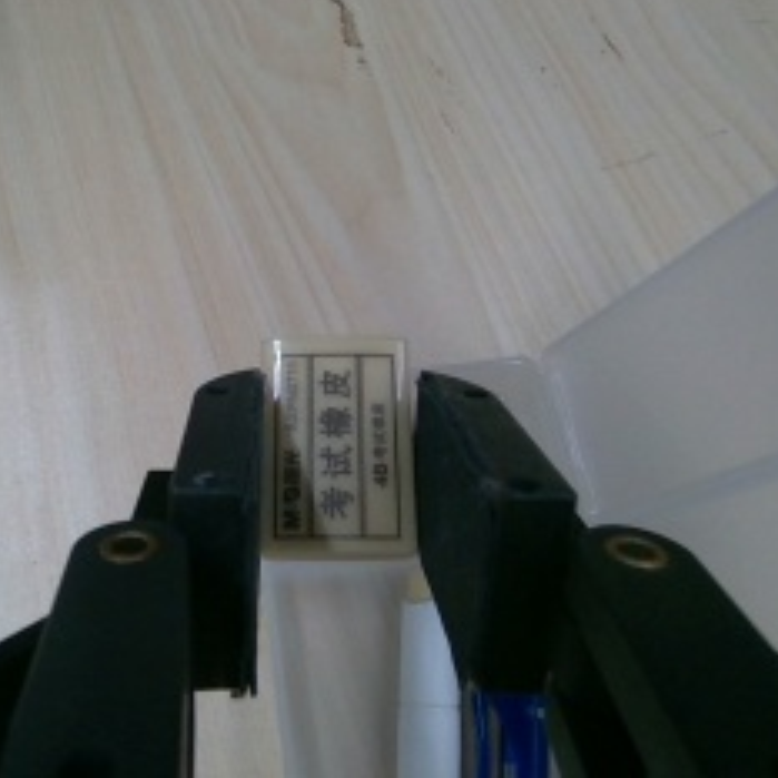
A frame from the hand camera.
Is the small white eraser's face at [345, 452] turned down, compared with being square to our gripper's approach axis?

Nope.

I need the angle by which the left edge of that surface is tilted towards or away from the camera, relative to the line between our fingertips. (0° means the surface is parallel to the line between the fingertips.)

0 deg.

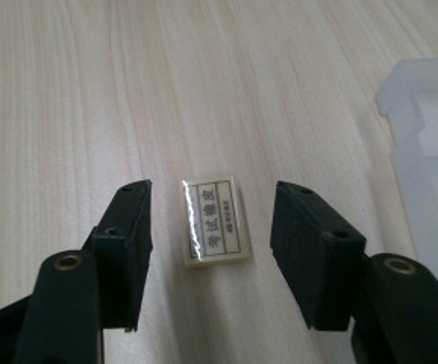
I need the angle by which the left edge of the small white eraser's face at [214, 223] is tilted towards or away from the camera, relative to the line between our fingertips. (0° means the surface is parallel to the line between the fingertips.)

Away from the camera by 7 deg.

